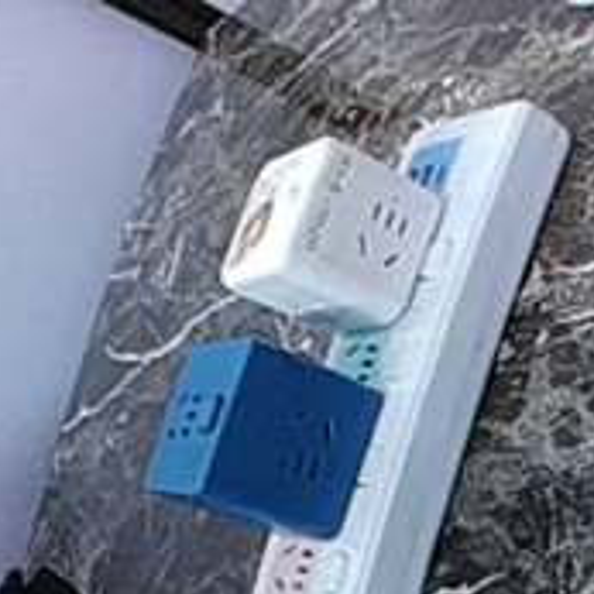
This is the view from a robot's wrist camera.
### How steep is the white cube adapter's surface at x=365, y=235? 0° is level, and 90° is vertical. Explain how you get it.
Normal (right, down, forward): [0.47, -0.10, -0.88]
Up: [-0.81, -0.41, -0.42]
Result: 88°

